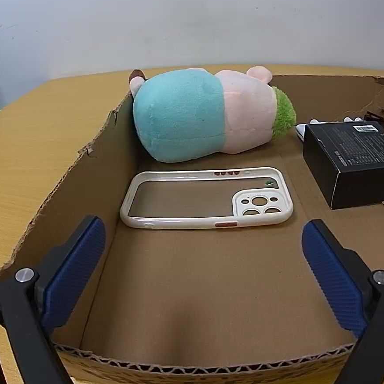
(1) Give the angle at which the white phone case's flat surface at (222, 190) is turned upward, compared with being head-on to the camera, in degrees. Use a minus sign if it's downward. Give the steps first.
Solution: Normal (right, down, forward): x=-0.11, y=-0.79, z=-0.60
Result: 53
